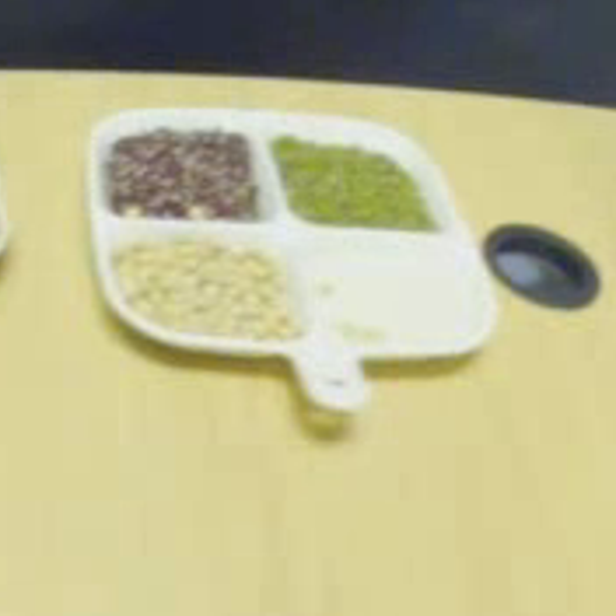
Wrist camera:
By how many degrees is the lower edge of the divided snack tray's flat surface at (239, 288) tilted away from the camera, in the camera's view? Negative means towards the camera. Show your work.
Normal (right, down, forward): x=0.21, y=-0.71, z=-0.67
Result: -47
